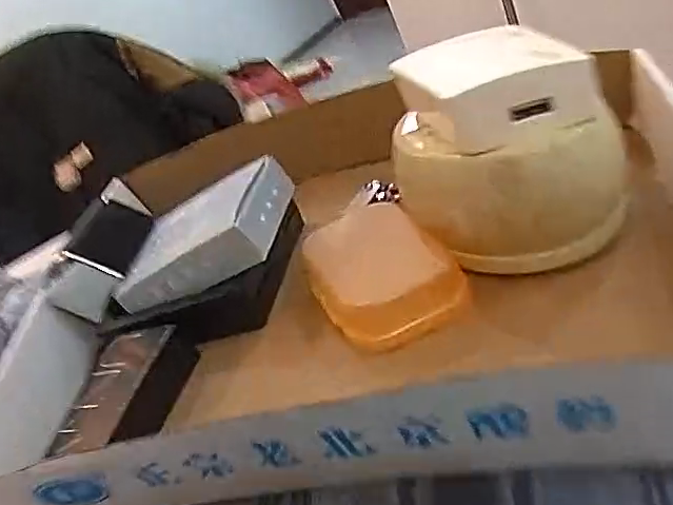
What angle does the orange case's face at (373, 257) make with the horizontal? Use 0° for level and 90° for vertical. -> 3 degrees
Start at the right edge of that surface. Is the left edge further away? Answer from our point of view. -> Yes
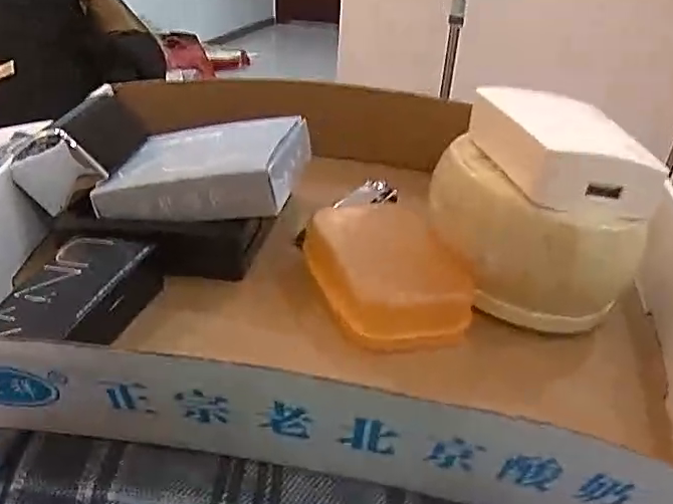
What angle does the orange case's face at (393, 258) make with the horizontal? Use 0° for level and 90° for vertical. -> 3 degrees
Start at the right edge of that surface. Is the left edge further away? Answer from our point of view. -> No
